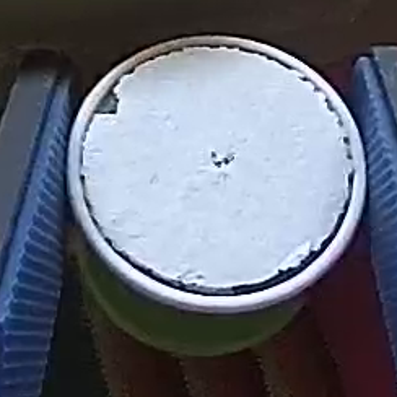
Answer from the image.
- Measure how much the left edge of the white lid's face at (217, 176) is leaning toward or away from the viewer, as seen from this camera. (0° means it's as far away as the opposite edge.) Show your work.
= Normal (right, down, forward): [0.06, -0.35, -0.93]
Result: 5° toward
